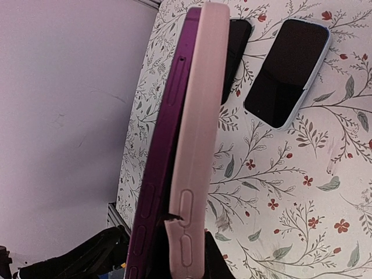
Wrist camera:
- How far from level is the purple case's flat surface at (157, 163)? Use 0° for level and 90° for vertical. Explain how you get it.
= Normal (right, down, forward): x=-0.24, y=-0.16, z=-0.96
Up: x=-0.76, y=-0.10, z=-0.64
Result: 35 deg
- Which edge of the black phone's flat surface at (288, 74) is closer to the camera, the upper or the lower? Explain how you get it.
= Normal (right, down, forward): x=-0.76, y=-0.11, z=-0.64
Result: the lower edge
